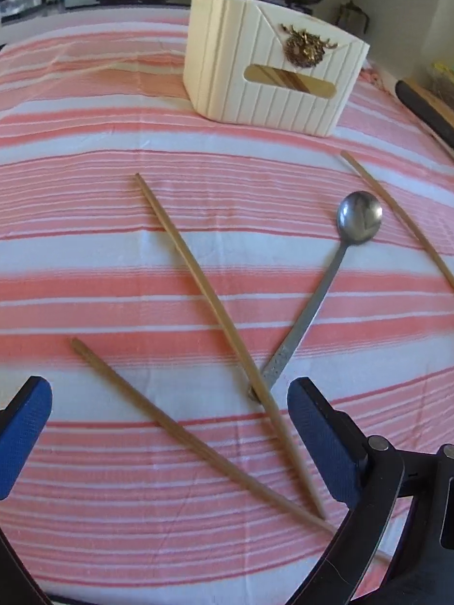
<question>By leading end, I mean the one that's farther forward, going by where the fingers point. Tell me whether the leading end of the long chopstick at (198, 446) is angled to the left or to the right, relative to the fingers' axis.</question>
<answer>Left</answer>
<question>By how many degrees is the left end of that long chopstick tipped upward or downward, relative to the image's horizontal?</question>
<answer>Up by 36 degrees</answer>
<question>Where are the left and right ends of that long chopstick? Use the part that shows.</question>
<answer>(71, 339) and (334, 533)</answer>
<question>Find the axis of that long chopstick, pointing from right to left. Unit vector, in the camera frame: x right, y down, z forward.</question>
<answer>x=-0.81, y=-0.58, z=0.09</answer>
